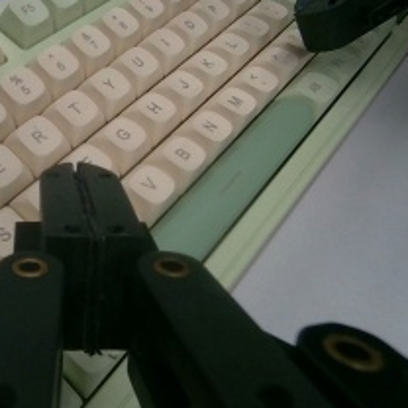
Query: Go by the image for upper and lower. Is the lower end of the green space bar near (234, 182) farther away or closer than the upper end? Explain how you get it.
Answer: Ends: lower (169, 255); upper (307, 100)
Axis, upper to lower (right, down, forward): [-0.50, 0.59, -0.63]
Result: closer
